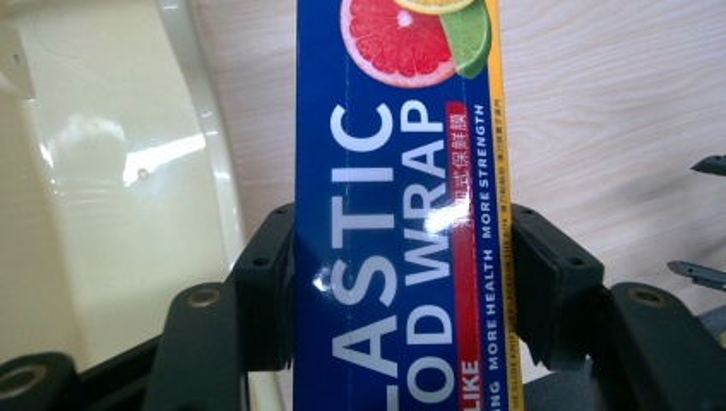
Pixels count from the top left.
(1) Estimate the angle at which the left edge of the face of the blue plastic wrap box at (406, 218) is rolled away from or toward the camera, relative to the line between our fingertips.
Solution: Toward the camera by 3 degrees
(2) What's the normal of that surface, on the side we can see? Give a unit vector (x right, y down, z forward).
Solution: [0.05, -0.14, -0.99]
